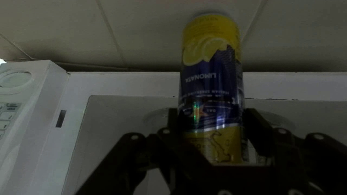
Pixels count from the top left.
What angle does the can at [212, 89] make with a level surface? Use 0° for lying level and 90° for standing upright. 86°
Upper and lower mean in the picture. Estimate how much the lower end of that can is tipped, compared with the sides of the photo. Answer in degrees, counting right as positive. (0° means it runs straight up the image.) 2
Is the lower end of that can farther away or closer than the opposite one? Closer
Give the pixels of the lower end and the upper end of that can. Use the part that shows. [214, 163] and [209, 13]
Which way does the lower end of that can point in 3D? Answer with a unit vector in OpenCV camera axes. [-0.03, 0.94, -0.34]
